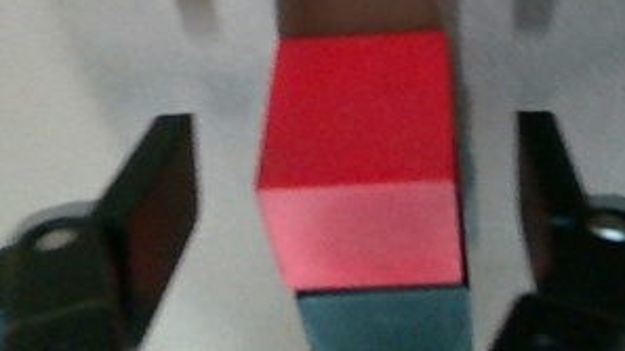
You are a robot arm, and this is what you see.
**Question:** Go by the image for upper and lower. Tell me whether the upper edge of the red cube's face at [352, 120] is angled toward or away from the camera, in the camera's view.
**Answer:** Away

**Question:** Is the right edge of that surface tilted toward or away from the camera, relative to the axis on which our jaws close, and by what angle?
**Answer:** 2 degrees toward

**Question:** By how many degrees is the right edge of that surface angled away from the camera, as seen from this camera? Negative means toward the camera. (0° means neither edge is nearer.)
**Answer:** -6

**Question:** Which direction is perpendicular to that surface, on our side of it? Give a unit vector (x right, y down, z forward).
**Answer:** x=-0.11, y=-0.64, z=-0.76

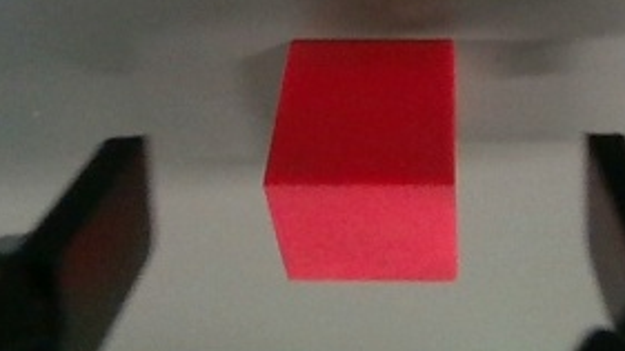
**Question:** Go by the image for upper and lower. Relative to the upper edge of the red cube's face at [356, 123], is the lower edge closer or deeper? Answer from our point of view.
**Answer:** Closer

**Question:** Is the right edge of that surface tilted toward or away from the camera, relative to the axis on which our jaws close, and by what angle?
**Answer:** 0 degrees

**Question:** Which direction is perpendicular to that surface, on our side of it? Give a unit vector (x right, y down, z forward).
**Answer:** x=-0.10, y=-0.53, z=-0.84

